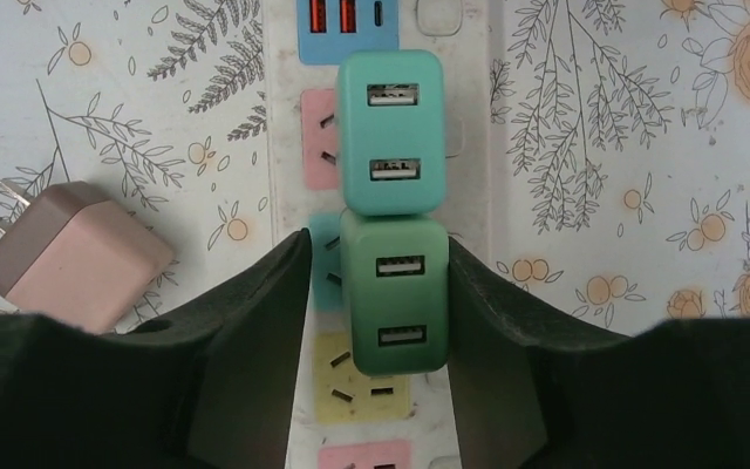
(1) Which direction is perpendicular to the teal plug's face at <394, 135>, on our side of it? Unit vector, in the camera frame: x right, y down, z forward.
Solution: [0.11, 0.17, -0.98]
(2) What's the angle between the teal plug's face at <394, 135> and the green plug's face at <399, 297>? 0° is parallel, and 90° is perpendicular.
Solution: 1°
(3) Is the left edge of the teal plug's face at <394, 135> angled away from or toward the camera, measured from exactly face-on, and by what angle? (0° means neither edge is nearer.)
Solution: toward the camera by 8°
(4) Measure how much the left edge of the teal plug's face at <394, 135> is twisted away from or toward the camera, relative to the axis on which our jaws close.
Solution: toward the camera by 6°
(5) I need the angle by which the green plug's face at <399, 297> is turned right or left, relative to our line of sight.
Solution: right by 9°
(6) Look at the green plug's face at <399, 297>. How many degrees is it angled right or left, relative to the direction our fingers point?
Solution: right by 9°
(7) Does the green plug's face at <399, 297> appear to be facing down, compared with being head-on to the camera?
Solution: yes
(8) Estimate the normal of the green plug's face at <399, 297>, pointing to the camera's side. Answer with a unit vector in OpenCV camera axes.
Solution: [0.10, 0.19, -0.98]
